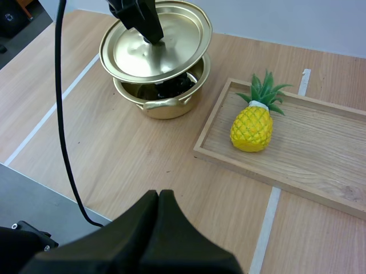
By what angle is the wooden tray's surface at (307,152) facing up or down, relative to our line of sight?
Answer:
28 degrees up
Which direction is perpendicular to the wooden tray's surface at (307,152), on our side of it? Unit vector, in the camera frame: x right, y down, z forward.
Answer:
(-0.13, -0.49, -0.86)
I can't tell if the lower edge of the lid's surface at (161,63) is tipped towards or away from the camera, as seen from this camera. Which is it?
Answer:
towards the camera
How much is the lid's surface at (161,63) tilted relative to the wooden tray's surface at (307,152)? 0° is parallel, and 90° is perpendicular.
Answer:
4 degrees
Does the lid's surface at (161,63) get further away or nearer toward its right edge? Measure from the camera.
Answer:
nearer
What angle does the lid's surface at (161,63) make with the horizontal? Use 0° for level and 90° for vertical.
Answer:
4 degrees
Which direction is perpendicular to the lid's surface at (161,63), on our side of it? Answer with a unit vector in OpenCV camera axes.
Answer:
(-0.15, -0.44, -0.89)
